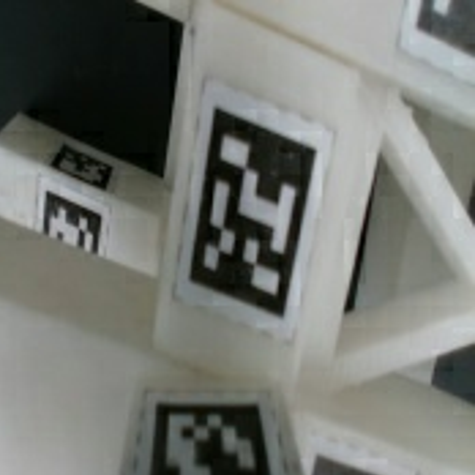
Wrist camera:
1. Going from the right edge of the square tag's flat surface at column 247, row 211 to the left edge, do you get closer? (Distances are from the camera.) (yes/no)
Yes
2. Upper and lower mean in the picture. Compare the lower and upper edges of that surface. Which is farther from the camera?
The lower edge
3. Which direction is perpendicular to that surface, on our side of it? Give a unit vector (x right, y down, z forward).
x=0.15, y=0.27, z=-0.95
